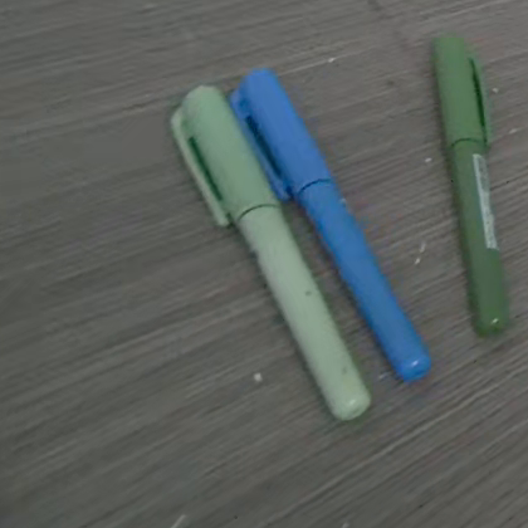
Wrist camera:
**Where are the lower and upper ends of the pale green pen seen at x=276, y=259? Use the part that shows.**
x=362, y=415 and x=183, y=91

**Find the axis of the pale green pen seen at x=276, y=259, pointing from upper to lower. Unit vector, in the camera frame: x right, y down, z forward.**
[0.35, 0.73, -0.59]

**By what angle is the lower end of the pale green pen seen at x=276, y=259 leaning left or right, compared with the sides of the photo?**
29 degrees right.

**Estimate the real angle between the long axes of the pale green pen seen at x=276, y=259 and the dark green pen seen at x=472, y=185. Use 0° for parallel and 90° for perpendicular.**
20 degrees.

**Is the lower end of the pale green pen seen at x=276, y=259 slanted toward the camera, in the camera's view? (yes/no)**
Yes.

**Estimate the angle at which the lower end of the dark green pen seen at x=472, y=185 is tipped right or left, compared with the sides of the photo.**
7 degrees right.

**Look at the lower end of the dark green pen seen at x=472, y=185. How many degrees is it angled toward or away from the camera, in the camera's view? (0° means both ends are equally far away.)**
39 degrees toward the camera.

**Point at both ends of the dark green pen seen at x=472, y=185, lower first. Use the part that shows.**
x=491, y=335 and x=454, y=34

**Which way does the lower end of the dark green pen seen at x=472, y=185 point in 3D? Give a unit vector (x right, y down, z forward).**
[0.02, 0.82, -0.58]

